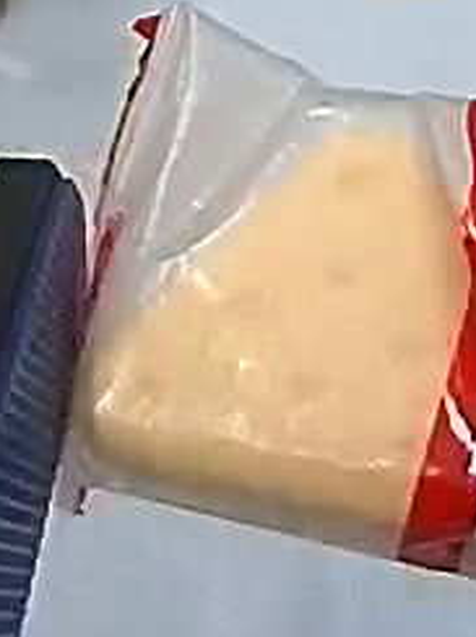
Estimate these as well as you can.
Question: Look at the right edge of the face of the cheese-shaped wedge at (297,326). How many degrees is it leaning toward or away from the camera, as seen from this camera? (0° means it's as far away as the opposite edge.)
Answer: Toward by 7 degrees

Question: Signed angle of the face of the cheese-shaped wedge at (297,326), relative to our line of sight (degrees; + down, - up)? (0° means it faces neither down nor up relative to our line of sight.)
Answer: -26

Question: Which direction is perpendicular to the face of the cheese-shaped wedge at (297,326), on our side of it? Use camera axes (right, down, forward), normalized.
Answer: x=-0.14, y=-0.44, z=-0.89

